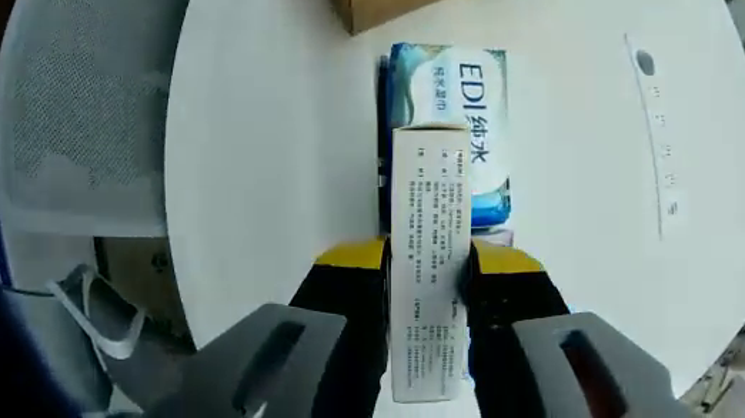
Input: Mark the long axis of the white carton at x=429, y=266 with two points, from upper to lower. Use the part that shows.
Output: x=430, y=124 and x=427, y=402
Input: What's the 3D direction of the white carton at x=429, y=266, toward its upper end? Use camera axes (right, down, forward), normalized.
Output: [0.02, -0.99, -0.11]
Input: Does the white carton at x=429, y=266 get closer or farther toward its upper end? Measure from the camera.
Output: closer
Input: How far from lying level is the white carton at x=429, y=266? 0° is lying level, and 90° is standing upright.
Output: 2 degrees
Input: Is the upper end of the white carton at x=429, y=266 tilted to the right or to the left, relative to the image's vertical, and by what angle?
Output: 1 degree to the right
